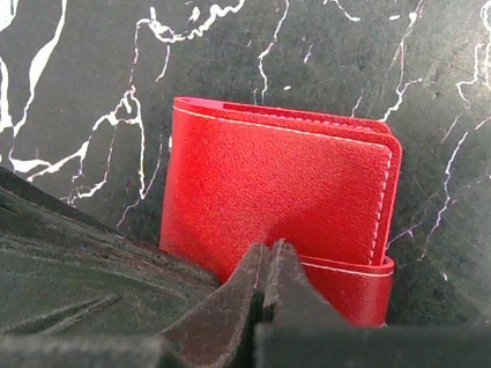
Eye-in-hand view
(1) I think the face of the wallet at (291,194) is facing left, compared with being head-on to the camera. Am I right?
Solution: yes
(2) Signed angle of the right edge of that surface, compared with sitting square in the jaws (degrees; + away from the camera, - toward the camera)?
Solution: -17
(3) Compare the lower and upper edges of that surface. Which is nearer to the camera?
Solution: the upper edge
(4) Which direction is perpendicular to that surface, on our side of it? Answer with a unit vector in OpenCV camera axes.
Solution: [-0.37, 0.23, -0.90]
